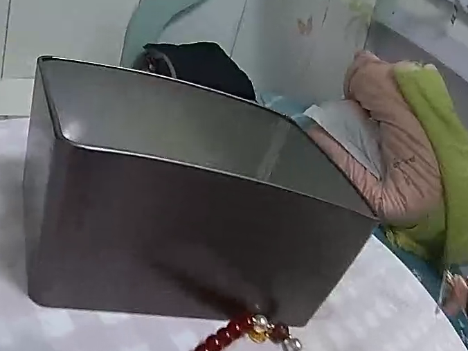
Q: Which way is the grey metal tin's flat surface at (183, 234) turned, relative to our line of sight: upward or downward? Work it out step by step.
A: Normal (right, down, forward): x=0.38, y=0.53, z=-0.76
Result: downward
